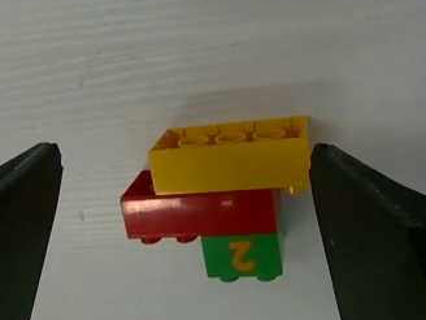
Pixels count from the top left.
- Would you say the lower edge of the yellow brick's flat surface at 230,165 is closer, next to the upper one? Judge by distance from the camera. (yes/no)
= No.
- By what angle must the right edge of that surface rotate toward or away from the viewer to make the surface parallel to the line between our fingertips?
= Turn it away from the viewer by 12°.
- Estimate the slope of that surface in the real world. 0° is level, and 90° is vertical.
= 3°.
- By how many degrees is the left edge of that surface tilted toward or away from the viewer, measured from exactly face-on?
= Away from the viewer by 9°.
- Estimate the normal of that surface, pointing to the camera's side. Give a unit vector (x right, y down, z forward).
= (-0.18, 0.31, -0.93)
